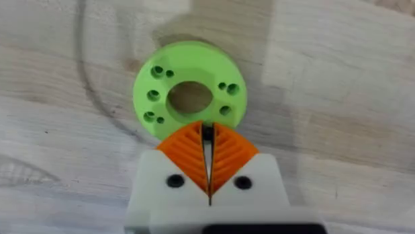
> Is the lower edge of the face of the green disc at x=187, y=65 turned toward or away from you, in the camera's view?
away from me
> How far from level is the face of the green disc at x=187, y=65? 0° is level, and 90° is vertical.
1°
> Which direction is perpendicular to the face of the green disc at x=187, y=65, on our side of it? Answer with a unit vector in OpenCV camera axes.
[0.04, 0.47, -0.88]
